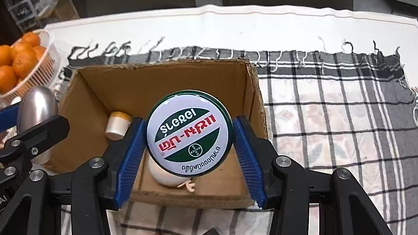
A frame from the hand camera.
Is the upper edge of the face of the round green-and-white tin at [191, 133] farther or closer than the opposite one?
closer
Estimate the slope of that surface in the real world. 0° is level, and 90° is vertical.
32°
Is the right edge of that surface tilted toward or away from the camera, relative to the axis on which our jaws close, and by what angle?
7° toward
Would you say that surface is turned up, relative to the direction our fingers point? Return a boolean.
true
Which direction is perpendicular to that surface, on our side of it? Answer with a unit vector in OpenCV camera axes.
x=-0.02, y=0.08, z=-1.00
